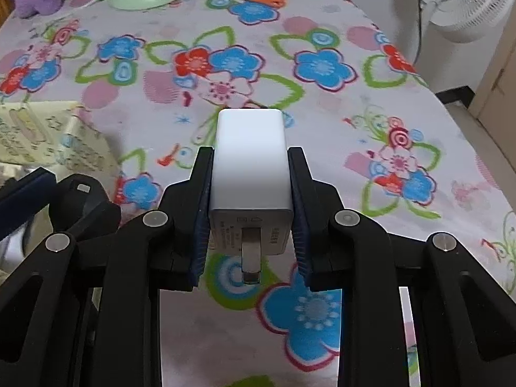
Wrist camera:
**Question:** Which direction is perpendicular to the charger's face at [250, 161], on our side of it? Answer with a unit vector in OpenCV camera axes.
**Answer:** (-0.02, -0.52, -0.85)

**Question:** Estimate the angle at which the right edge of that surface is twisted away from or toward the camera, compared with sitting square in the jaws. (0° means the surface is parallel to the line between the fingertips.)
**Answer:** 3° toward the camera

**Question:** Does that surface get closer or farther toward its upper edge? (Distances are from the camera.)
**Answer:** Farther

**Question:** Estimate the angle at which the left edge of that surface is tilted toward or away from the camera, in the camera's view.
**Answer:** 3° away from the camera

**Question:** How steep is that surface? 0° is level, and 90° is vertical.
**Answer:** 3°

